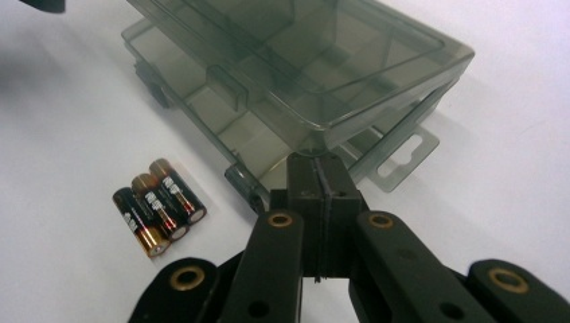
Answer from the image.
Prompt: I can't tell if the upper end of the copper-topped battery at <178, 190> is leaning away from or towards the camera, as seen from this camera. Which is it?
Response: Away from the camera.

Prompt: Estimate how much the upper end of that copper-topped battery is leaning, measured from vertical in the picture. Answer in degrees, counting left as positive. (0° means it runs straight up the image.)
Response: 39

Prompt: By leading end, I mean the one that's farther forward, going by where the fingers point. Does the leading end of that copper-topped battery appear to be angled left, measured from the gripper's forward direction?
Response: Yes.

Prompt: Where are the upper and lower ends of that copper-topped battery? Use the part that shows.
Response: <155, 161> and <201, 218>

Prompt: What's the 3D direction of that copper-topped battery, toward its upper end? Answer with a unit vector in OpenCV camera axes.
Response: (-0.68, -0.62, 0.39)

